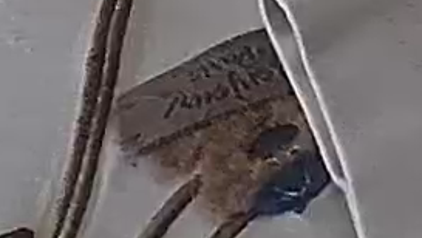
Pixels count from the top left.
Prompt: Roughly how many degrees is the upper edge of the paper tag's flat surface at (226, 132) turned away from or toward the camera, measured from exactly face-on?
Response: Away by 42°.

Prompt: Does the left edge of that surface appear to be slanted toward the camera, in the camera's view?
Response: No.

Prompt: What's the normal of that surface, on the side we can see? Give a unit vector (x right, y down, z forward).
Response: [-0.36, -0.64, -0.68]

